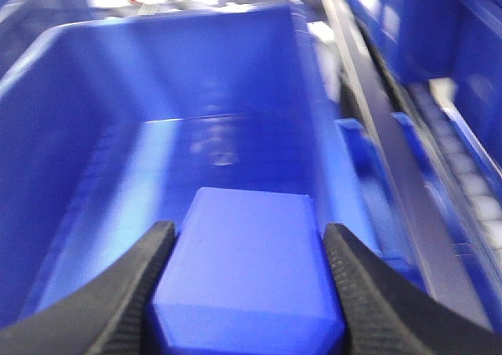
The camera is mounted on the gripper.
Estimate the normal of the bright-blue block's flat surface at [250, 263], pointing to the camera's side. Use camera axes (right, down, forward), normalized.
[0.07, -0.89, -0.45]
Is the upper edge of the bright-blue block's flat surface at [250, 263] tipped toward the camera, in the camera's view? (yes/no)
no
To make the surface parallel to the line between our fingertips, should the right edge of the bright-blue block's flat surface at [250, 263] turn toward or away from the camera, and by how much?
turn it 3° toward the camera
